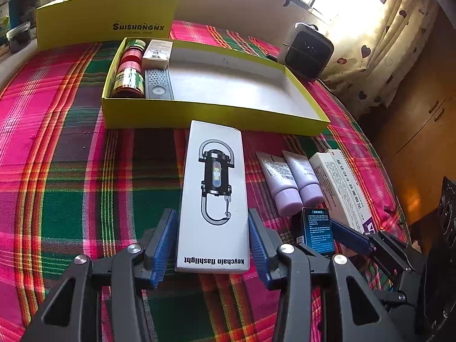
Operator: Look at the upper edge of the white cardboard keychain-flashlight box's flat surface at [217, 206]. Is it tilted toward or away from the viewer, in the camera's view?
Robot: away
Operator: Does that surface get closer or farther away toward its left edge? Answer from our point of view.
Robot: closer
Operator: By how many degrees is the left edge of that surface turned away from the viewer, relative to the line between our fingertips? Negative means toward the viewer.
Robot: -12
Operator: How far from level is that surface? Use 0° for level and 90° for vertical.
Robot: 4°
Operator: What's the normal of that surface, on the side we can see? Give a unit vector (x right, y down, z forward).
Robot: [0.30, -0.51, -0.81]
